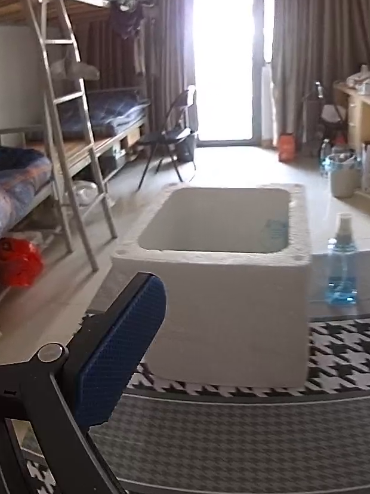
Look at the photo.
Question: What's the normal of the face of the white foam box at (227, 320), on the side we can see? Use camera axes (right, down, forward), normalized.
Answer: [-0.25, 0.52, -0.82]

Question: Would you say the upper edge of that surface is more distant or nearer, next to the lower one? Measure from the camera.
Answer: Nearer

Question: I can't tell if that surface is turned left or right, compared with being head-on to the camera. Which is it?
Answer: Left

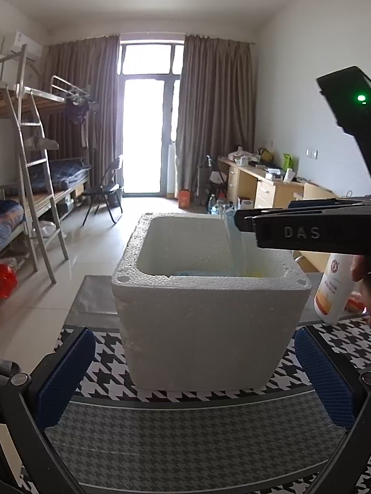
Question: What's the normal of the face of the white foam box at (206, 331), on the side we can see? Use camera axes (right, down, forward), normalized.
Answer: [0.01, 0.45, -0.89]

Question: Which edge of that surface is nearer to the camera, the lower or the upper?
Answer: The upper edge

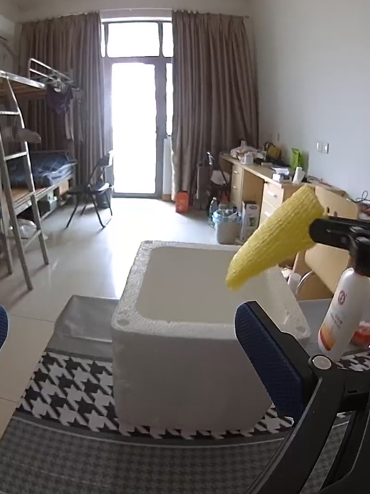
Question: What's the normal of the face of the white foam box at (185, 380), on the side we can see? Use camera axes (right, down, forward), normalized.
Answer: [0.00, 0.43, -0.90]

